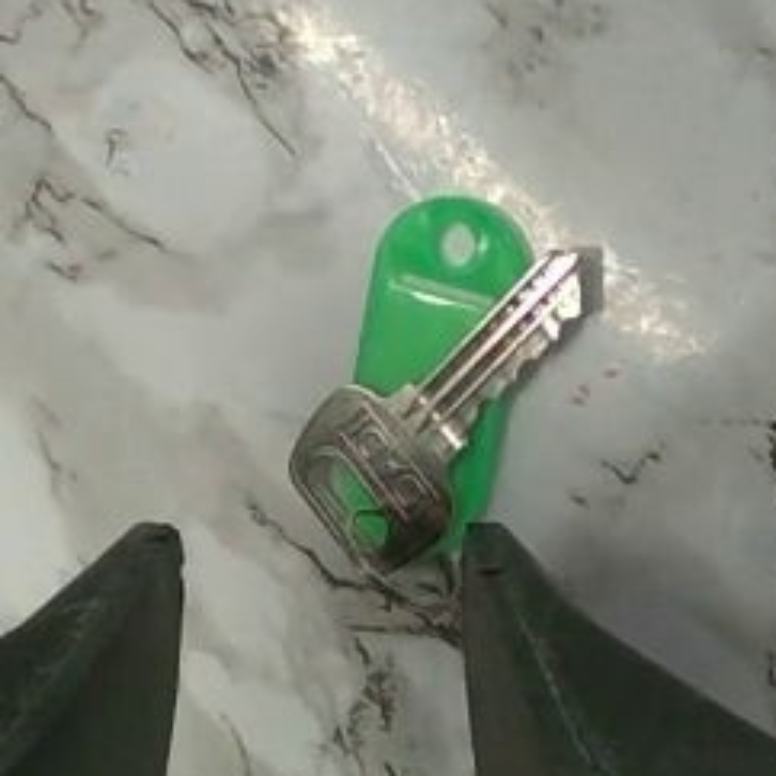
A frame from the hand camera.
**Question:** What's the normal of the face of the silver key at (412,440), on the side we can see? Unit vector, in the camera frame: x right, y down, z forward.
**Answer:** [-0.48, 0.09, -0.87]

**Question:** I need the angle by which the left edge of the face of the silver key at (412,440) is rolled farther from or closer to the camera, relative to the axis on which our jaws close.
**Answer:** Farther from the camera by 30°.

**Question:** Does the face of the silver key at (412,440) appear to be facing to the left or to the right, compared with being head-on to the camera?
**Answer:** To the left.

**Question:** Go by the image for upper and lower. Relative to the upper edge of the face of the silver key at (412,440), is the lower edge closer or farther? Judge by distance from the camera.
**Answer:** Farther.

